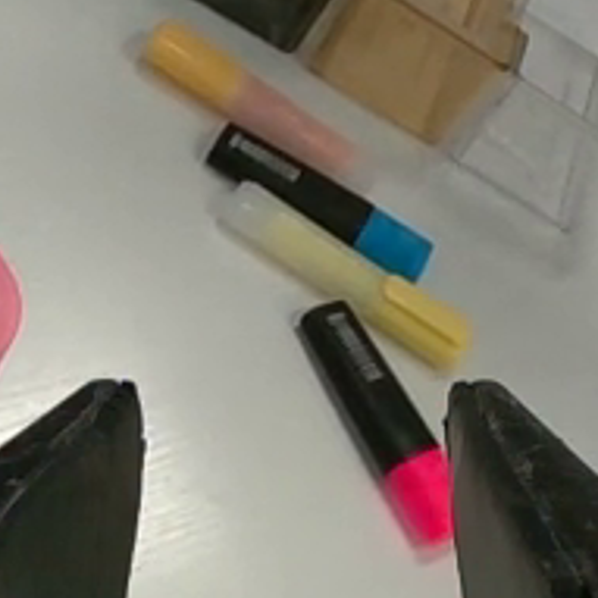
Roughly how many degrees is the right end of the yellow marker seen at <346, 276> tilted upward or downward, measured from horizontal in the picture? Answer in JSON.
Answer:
{"direction": "down", "degrees": 33}
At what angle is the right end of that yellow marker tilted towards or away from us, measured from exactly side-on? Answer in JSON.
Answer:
{"direction": "away", "degrees": 4}
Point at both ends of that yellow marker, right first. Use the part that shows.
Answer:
<466, 353> and <227, 200>
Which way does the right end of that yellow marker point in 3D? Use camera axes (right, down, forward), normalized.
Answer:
[0.84, 0.54, 0.05]
